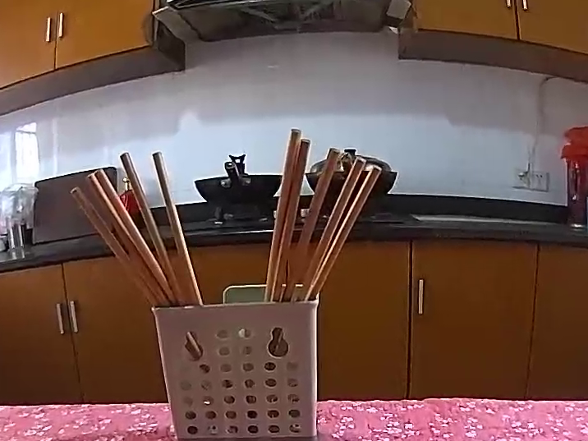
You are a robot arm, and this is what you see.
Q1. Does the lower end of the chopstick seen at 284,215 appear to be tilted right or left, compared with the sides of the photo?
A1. Left.

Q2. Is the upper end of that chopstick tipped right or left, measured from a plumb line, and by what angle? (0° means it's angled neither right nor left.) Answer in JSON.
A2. {"direction": "right", "degrees": 12}

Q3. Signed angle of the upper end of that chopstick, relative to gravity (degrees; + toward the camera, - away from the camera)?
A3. 24

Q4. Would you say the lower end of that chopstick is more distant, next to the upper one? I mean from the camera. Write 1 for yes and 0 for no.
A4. 1

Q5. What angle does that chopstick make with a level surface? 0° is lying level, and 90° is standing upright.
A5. 64°.

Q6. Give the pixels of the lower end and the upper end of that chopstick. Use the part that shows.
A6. 269,301 and 302,130

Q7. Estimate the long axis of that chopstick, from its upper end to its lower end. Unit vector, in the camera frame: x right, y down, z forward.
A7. x=-0.17, y=0.89, z=0.43

